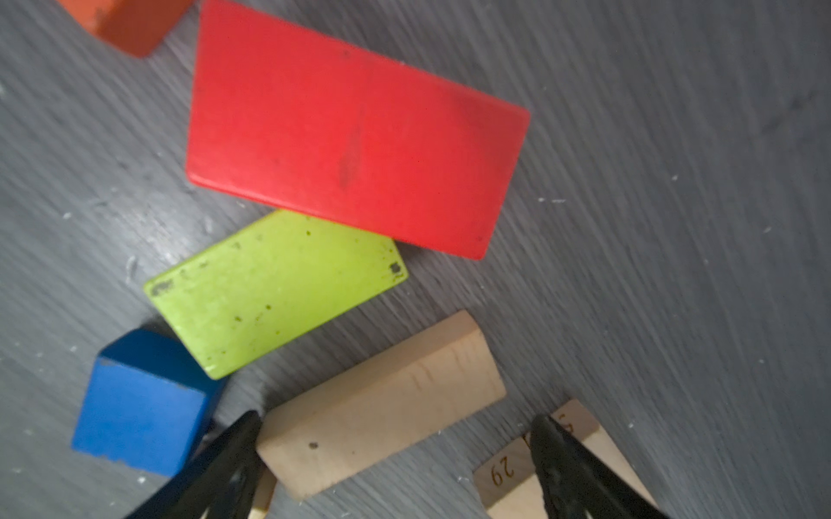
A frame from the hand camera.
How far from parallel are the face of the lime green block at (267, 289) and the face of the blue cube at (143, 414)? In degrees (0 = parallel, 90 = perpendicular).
2°.
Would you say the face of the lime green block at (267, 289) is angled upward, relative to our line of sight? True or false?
False.
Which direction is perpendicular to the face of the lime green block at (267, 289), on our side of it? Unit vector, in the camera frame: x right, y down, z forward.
[0.15, 0.29, -0.94]
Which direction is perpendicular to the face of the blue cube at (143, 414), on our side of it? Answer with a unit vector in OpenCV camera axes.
[0.16, 0.27, -0.95]
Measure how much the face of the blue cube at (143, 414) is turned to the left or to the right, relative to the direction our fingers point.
6° to the right.
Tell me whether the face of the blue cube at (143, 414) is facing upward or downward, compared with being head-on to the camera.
Downward.
